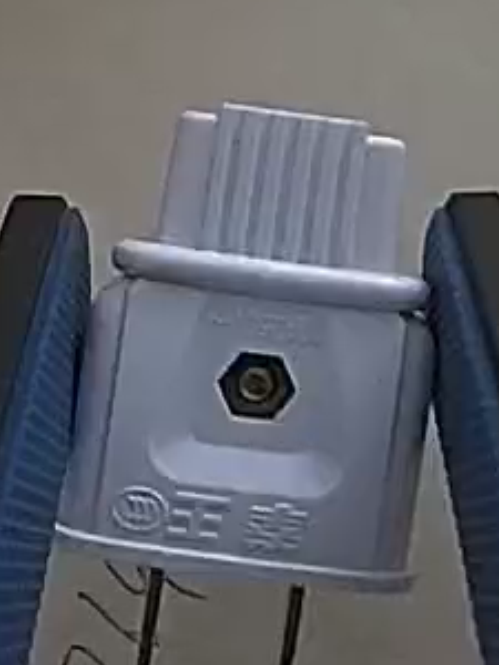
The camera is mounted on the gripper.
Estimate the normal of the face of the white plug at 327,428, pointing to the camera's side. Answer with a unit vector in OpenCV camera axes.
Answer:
x=-0.02, y=-0.06, z=-1.00
